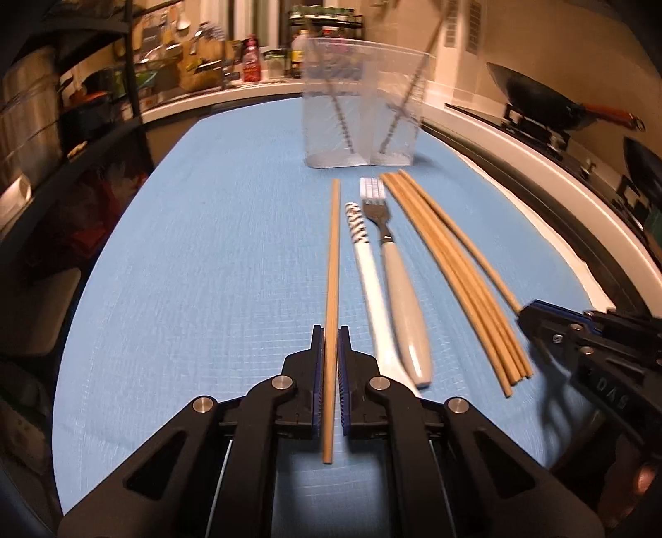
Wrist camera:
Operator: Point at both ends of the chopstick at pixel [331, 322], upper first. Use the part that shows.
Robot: [336, 178] and [326, 463]
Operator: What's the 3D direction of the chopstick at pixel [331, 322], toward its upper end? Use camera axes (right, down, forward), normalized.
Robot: (0.03, -0.70, 0.72)
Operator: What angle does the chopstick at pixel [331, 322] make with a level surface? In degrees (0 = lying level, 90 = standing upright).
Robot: 2 degrees
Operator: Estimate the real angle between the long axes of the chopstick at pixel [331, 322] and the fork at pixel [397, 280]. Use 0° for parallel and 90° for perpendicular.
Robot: 3 degrees
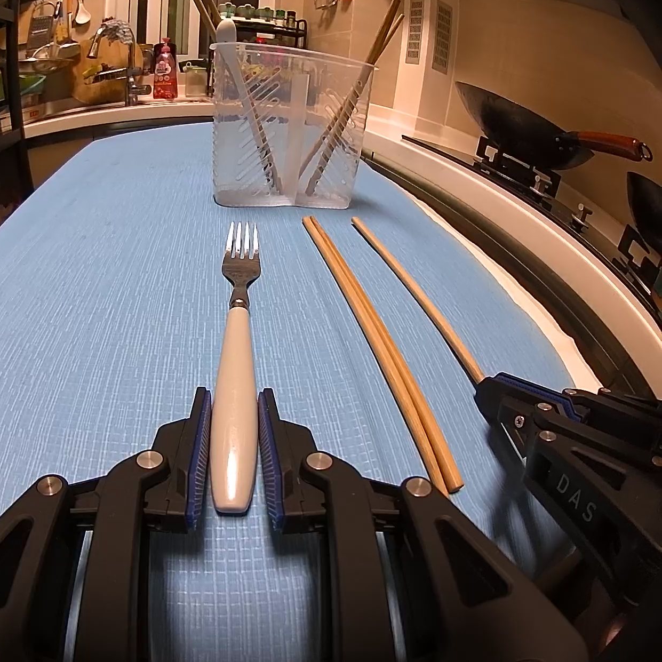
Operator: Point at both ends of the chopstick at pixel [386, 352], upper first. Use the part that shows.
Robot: [305, 217] and [449, 494]
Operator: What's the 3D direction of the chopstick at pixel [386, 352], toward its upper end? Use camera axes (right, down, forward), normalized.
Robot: (-0.30, -0.69, 0.66)
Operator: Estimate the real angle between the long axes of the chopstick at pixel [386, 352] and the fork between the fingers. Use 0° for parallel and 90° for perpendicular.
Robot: 8 degrees
